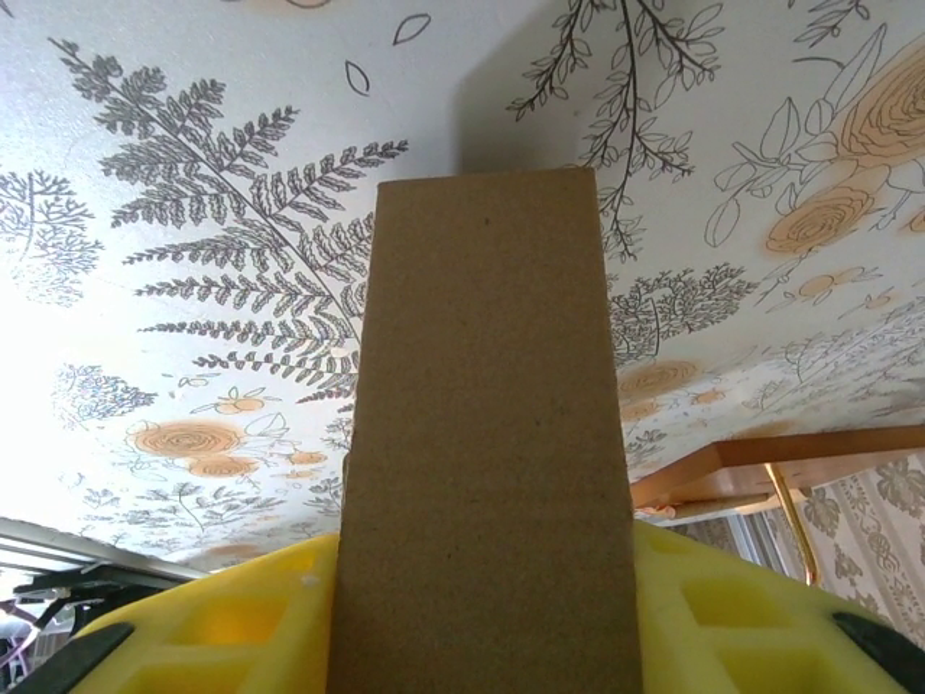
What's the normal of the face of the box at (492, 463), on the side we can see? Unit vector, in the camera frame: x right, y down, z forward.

[-0.08, -0.34, -0.94]

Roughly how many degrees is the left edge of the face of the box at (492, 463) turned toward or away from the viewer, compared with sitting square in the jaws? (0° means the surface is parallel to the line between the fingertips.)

3 deg away from the viewer

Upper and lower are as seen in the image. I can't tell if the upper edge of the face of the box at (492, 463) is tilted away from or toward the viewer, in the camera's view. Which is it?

Away from the viewer

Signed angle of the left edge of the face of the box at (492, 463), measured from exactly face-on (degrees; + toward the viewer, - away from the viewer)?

-2

